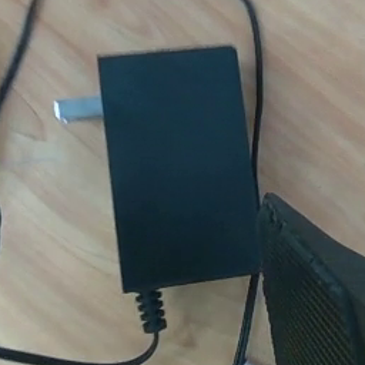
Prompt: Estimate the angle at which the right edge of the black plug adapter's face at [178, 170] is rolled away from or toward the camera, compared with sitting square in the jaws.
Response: Away from the camera by 2°

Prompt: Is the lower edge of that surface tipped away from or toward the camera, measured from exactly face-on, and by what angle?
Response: Toward the camera by 1°

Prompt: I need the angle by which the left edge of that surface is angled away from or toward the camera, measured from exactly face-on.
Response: Toward the camera by 5°

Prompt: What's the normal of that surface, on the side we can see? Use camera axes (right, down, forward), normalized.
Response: x=0.09, y=0.01, z=-1.00

